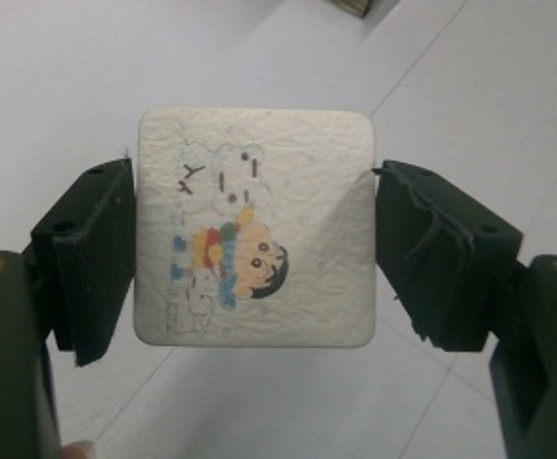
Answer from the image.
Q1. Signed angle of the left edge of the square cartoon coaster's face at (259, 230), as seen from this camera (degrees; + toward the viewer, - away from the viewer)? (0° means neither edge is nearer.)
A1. 7

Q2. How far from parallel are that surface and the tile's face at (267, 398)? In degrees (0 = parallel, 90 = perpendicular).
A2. 12°

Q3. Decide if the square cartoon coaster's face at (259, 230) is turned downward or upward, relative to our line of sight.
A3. upward

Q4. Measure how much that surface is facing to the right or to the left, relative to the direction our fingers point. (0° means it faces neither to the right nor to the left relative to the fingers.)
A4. 3° to the right

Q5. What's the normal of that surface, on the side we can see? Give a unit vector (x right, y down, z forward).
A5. (0.17, -0.17, -0.97)

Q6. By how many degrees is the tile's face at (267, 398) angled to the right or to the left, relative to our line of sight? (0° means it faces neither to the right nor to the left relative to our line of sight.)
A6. 7° to the right

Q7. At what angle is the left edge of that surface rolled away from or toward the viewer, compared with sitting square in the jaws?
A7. 2° toward the viewer

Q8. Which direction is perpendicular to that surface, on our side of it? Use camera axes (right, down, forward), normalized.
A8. (0.15, -0.38, -0.91)

